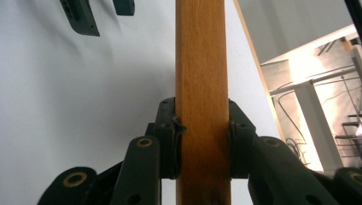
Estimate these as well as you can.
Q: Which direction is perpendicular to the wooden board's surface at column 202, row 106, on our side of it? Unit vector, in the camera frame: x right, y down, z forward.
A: x=0.08, y=-0.12, z=-0.99
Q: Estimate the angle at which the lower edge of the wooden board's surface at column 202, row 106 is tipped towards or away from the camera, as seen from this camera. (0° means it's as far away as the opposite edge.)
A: 6 deg towards the camera.
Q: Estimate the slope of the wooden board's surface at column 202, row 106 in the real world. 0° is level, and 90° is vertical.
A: 34 deg.
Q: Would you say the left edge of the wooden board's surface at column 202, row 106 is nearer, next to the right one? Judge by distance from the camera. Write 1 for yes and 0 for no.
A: 1
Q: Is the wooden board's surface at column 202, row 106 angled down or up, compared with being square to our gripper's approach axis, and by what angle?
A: 25 deg up.
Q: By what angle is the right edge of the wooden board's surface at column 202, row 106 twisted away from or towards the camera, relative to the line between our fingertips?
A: 4 deg away from the camera.
